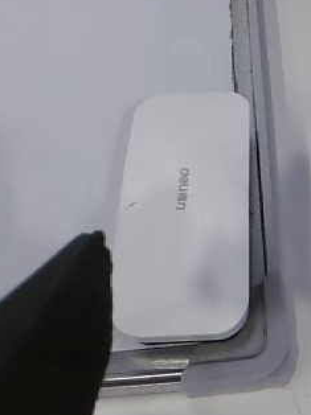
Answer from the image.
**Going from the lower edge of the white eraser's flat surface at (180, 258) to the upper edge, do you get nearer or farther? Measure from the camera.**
farther

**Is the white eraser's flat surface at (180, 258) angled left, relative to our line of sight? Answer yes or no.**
yes

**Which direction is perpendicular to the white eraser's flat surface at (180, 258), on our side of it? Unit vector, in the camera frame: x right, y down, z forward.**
x=-0.18, y=-0.39, z=-0.90

